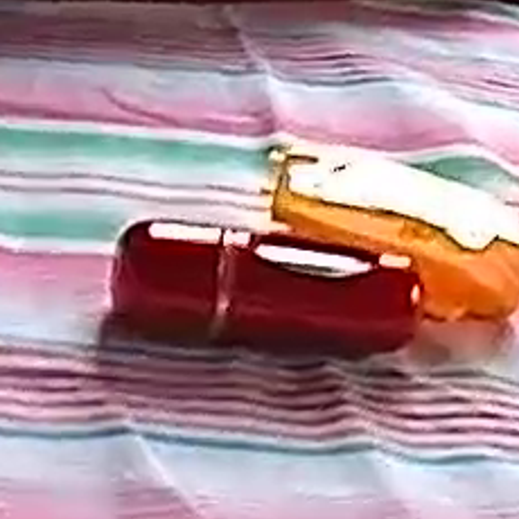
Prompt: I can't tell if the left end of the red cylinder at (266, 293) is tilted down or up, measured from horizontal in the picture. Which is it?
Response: up

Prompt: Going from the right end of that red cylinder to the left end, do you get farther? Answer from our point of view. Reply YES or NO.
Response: NO

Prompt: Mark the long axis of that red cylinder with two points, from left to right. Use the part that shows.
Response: (112, 273) and (419, 317)

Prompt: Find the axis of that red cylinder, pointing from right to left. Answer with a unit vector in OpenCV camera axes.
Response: (-0.96, -0.14, -0.24)

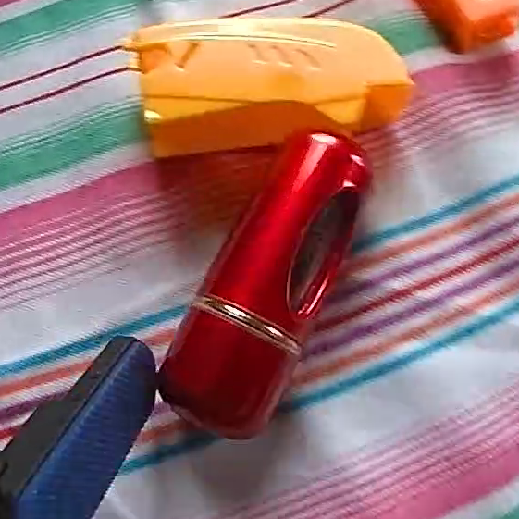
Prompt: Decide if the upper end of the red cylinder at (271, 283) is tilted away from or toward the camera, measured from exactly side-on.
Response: away

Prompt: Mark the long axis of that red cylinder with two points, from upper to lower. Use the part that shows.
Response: (343, 136) and (203, 430)

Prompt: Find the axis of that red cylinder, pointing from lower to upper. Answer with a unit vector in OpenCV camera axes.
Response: (0.44, -0.87, 0.24)

